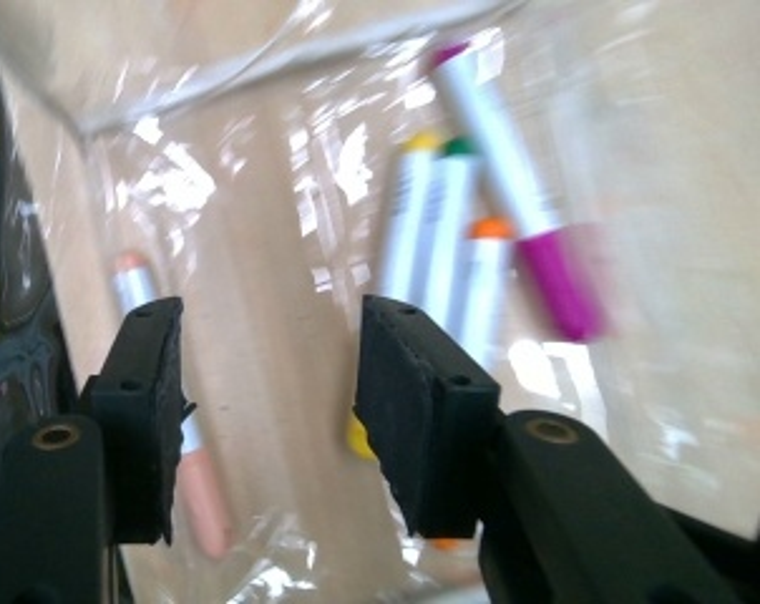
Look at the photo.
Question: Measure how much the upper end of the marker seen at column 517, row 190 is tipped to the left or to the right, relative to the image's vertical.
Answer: Left by 26°

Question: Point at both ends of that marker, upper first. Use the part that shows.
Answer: column 446, row 46 and column 589, row 338

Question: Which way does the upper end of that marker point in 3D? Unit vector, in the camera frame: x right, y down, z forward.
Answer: x=-0.39, y=-0.92, z=0.03

